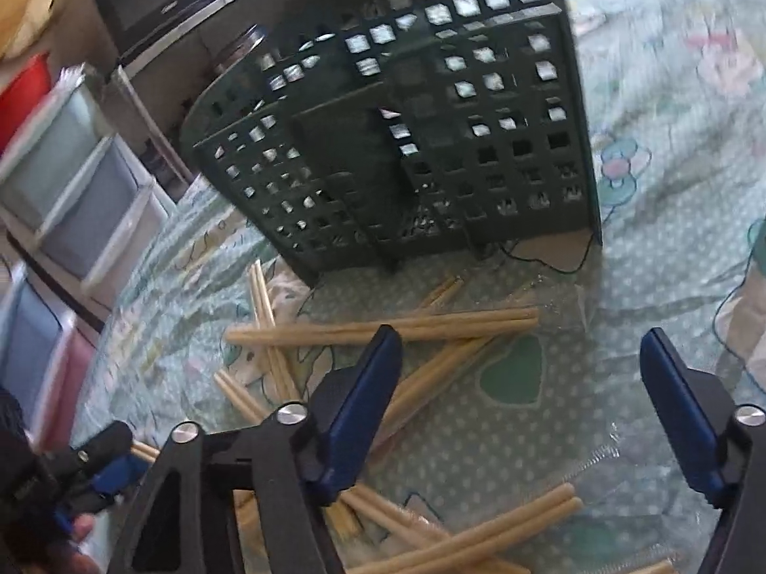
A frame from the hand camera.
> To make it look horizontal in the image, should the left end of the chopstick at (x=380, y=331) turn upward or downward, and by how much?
Turn it 4° up.
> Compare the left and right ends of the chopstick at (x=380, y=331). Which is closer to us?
Right.
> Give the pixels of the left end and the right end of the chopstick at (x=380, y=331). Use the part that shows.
(x=225, y=336) and (x=538, y=316)
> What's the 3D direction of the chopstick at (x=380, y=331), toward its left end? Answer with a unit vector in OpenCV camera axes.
(-0.84, 0.11, 0.54)
